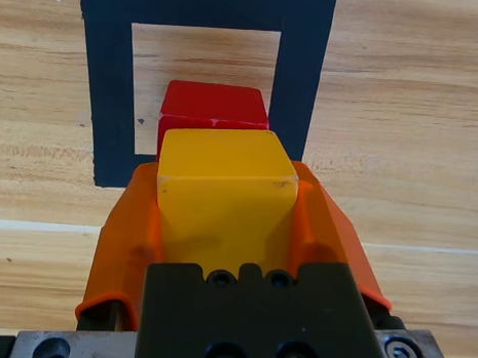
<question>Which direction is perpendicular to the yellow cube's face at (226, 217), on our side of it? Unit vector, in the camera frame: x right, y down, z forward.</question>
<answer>(0.08, 0.44, -0.90)</answer>
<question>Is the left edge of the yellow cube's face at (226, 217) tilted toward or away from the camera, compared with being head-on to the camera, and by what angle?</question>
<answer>Toward by 4 deg</answer>
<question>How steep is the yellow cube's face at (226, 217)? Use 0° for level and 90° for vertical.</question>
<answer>7 deg</answer>
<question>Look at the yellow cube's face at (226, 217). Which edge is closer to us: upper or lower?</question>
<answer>Upper</answer>
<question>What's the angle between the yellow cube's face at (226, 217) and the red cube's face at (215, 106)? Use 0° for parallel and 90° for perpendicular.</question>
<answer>84 deg</answer>
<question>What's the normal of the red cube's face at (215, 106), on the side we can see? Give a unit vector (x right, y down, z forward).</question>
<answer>(0.15, -0.84, -0.52)</answer>
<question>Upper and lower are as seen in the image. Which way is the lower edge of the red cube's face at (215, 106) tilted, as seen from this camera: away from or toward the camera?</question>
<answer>Toward</answer>
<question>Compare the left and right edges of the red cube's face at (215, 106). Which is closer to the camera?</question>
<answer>Left</answer>
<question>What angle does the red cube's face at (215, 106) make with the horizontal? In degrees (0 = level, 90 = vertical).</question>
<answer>89 deg</answer>
